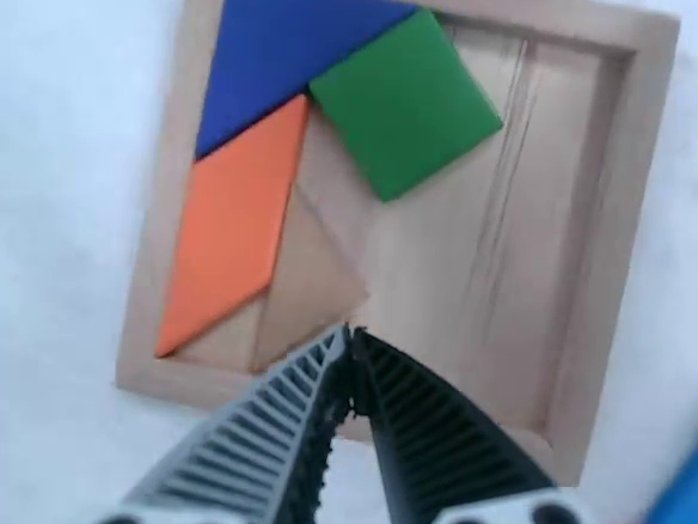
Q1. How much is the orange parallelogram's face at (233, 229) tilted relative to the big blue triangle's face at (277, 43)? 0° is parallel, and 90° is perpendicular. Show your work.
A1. Normal (right, down, forward): [-0.14, -0.02, -0.99]
Other normal: [-0.15, -0.01, -0.99]
Result: 1°

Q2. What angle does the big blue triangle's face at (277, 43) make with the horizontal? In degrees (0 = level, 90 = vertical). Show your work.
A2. Normal (right, down, forward): [-0.15, -0.01, -0.99]
Up: [-0.13, -0.05, -0.99]
Result: 2°

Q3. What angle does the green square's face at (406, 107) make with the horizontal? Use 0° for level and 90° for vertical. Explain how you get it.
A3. Normal (right, down, forward): [-0.13, -0.01, -0.99]
Up: [-0.13, -0.05, -0.99]
Result: 2°

